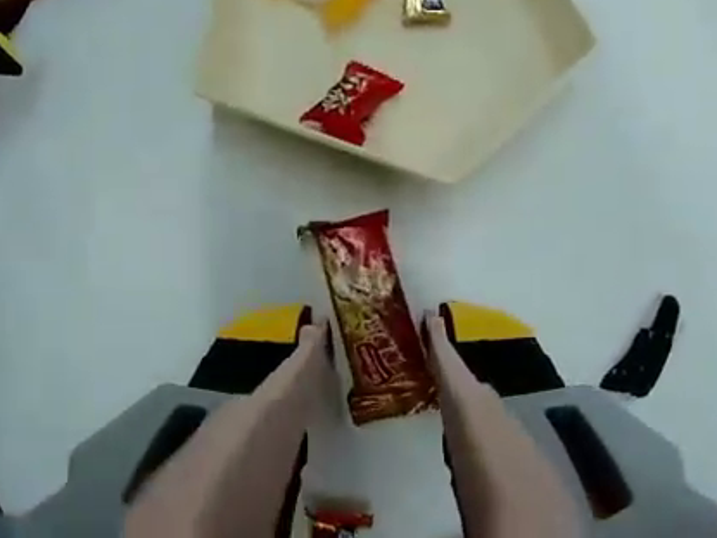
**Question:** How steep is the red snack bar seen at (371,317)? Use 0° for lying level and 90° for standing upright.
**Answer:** 1°

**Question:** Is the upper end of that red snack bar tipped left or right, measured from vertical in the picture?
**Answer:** left

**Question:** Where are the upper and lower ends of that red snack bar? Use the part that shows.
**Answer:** (344,214) and (402,416)

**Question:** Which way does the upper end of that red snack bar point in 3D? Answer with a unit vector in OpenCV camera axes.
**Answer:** [-0.25, -0.95, 0.17]

